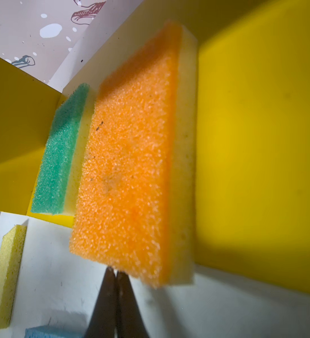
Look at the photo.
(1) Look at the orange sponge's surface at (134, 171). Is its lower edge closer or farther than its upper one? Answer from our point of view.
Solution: closer
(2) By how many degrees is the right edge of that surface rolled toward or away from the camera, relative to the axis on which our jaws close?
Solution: toward by 50°
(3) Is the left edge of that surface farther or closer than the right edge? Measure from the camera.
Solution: farther
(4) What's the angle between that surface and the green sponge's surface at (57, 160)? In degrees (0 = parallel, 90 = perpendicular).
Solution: 1°
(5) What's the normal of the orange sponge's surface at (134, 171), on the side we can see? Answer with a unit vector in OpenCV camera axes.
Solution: [-0.63, -0.27, -0.73]
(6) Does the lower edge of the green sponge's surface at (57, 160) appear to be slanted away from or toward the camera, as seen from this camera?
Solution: toward
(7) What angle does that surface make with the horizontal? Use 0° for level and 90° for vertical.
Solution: 1°
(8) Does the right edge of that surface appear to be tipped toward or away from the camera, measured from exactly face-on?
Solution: toward
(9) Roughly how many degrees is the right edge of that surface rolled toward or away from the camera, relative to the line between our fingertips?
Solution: toward by 49°
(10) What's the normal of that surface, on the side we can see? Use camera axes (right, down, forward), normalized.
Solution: [-0.62, -0.29, -0.73]
